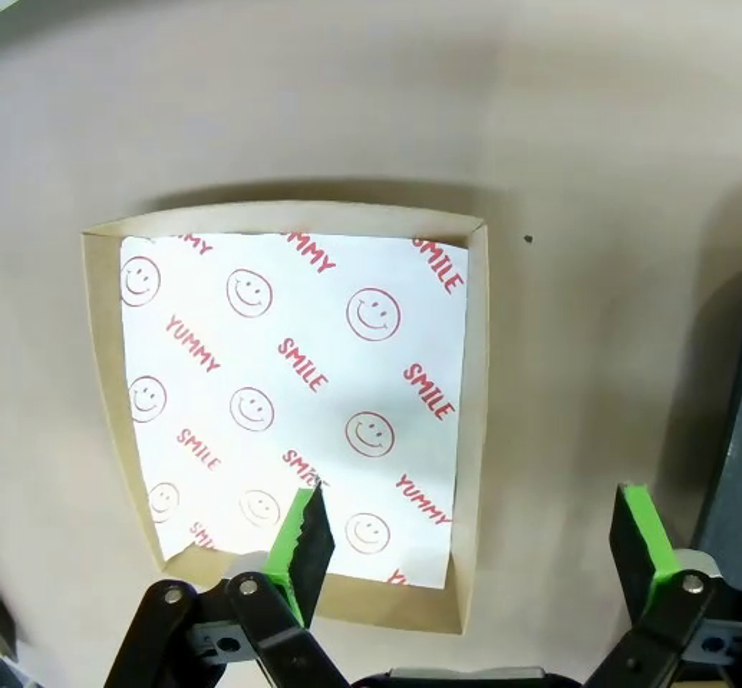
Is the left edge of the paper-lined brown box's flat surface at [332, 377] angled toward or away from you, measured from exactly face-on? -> Away
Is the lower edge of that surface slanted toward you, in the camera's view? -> No
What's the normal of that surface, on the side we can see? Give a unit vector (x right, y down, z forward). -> [-0.25, 0.32, -0.91]
